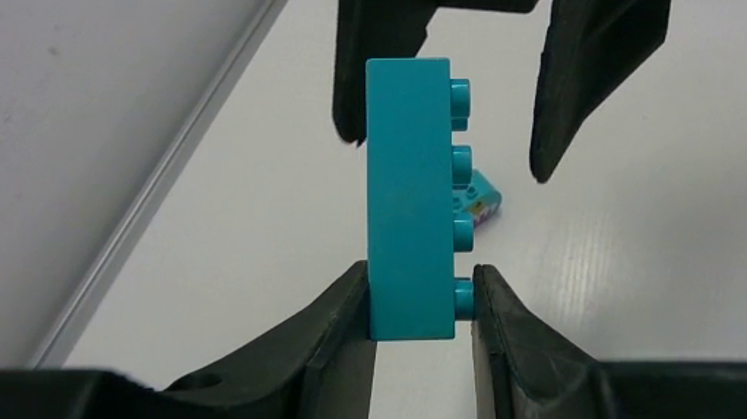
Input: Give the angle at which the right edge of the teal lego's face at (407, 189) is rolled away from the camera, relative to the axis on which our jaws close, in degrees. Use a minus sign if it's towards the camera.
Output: -1
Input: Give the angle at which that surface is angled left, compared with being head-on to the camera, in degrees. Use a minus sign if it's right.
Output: 5
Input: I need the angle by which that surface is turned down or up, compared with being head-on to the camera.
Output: up by 8°
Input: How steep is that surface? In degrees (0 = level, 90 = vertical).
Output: 30°
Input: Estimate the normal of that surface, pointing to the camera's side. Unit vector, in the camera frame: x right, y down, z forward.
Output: [-0.15, -0.10, -0.98]
